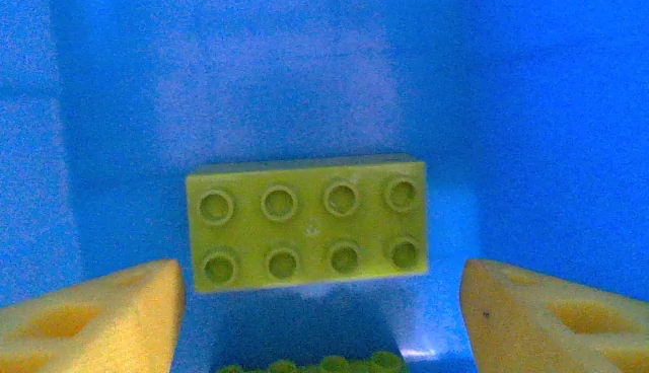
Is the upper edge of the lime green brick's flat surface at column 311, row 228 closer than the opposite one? yep
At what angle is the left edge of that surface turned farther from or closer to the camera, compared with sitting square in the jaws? closer by 5°
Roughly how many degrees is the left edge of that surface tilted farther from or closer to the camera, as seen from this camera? closer by 4°
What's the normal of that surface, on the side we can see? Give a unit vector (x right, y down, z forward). x=0.10, y=0.22, z=-0.97
